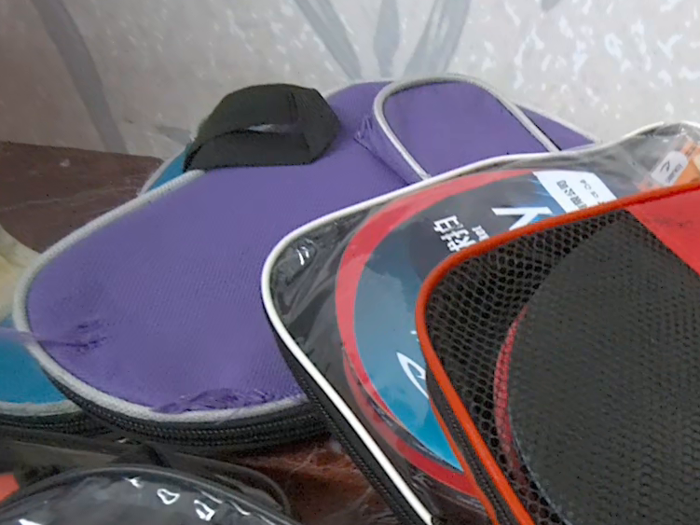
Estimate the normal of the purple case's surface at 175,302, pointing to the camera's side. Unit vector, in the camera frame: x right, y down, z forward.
[0.03, -0.73, -0.68]
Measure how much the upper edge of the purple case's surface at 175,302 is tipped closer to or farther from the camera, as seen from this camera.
44° farther from the camera
